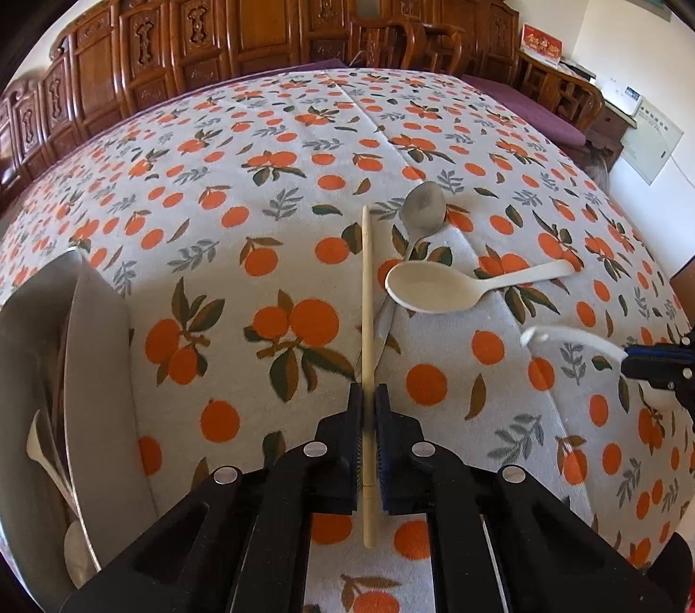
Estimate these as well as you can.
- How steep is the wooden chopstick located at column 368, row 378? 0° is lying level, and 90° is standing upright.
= 1°
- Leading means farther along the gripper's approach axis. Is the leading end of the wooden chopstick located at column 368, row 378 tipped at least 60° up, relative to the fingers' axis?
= no
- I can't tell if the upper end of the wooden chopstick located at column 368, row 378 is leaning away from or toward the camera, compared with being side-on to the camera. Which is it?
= away from the camera
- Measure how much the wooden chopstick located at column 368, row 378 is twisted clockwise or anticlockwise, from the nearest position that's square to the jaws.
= anticlockwise by 1°
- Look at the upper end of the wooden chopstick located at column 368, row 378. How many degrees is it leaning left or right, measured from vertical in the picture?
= left by 1°
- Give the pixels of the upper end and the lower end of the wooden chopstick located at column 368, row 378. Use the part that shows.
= column 367, row 205 and column 370, row 548
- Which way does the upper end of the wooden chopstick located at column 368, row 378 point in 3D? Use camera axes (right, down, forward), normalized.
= [0.03, -0.87, 0.50]
